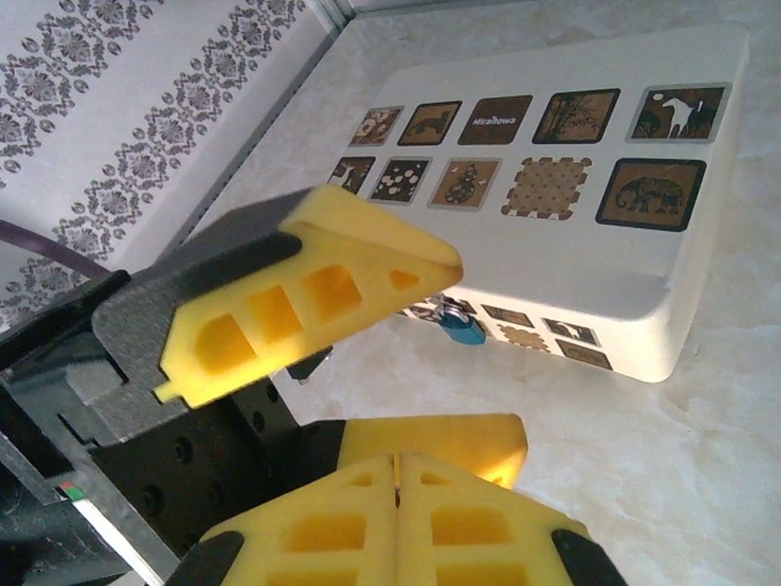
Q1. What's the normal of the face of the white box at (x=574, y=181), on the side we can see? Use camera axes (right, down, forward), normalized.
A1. (-0.50, -0.47, -0.73)

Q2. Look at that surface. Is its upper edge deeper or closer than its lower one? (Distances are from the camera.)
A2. Deeper

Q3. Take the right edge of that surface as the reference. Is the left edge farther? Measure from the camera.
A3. Yes

